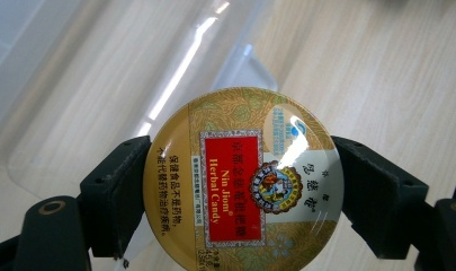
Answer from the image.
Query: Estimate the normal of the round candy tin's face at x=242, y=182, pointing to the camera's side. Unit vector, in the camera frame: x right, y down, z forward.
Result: (0.02, -0.01, -1.00)
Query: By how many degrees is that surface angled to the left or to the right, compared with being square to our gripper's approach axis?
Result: Left by 1 degree.
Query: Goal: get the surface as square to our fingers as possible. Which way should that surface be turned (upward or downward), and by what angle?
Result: Turn it down by 18 degrees.
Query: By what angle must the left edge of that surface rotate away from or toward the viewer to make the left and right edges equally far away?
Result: Turn it away from the viewer by 5 degrees.
